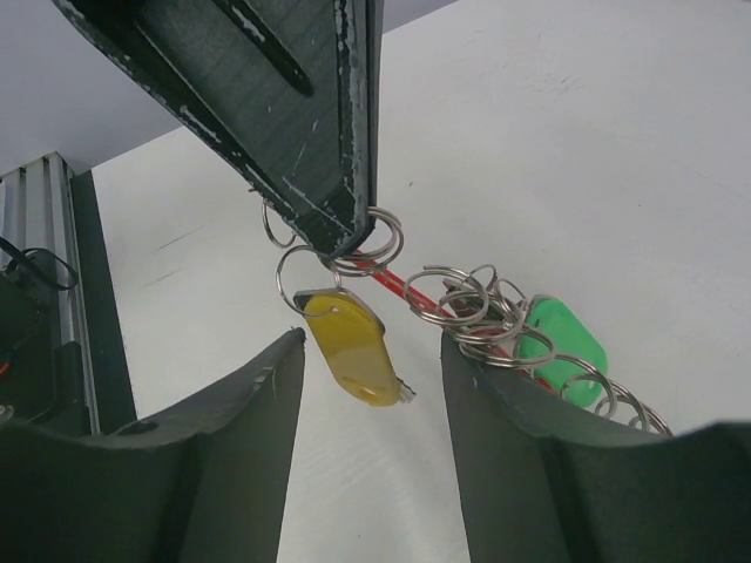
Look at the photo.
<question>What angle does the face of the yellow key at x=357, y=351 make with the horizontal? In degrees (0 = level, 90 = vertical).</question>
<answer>78°</answer>
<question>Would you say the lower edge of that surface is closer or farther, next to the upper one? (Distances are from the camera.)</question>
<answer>farther</answer>
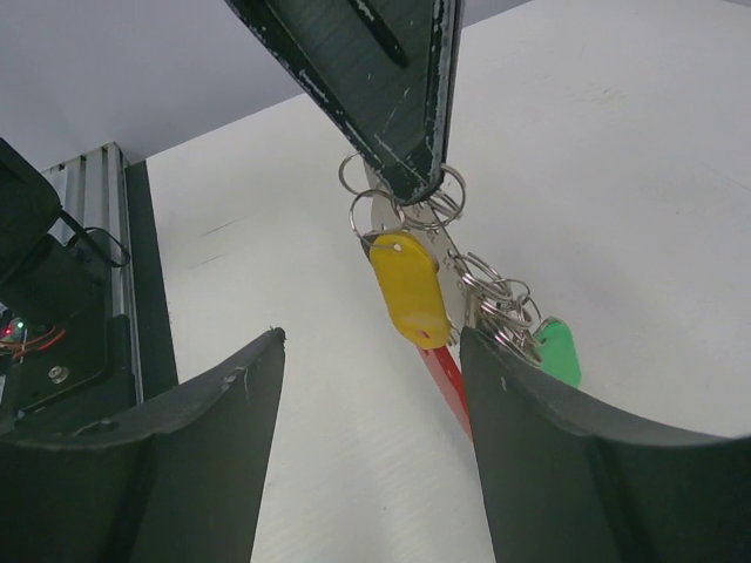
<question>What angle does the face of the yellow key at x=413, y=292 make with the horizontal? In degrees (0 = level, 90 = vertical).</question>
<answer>77°</answer>
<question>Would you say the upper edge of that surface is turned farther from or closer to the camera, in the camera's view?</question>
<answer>closer</answer>
